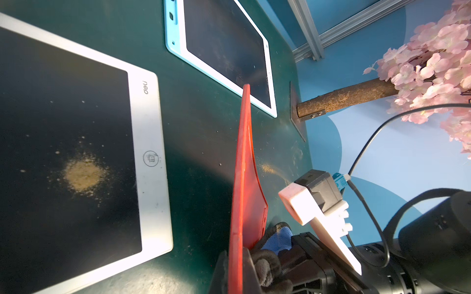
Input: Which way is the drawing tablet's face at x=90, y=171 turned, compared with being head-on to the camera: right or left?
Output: right
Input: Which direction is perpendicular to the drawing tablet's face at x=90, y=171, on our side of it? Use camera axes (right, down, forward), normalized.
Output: [0.79, -0.18, -0.59]
